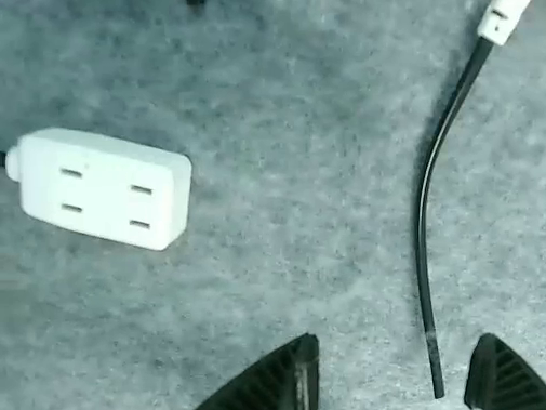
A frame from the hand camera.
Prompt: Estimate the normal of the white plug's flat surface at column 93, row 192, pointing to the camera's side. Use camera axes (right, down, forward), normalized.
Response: (-0.19, 0.28, -0.94)

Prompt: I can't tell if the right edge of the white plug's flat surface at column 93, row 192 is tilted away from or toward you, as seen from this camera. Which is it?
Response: toward me

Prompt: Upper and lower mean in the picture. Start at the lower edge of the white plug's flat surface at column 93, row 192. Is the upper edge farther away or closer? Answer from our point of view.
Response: closer

